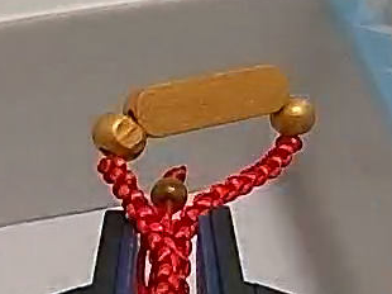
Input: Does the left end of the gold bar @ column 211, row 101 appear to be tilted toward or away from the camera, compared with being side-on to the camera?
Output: Toward
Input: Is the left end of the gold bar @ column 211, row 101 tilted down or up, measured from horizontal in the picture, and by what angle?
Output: 11 degrees down
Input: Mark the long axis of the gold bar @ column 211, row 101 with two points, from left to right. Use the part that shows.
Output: column 128, row 116 and column 294, row 85
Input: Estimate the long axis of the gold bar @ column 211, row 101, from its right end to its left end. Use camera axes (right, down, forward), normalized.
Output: [-0.89, 0.19, -0.41]
